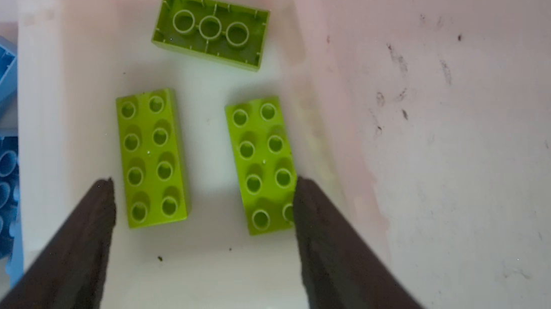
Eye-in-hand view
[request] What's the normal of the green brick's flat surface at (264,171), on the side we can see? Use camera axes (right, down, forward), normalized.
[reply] (0.12, 0.07, -0.99)
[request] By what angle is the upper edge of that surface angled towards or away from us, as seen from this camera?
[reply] towards by 6°
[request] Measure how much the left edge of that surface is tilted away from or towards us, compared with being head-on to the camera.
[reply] towards by 5°
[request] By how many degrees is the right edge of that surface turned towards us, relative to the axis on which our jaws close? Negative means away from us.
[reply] 6
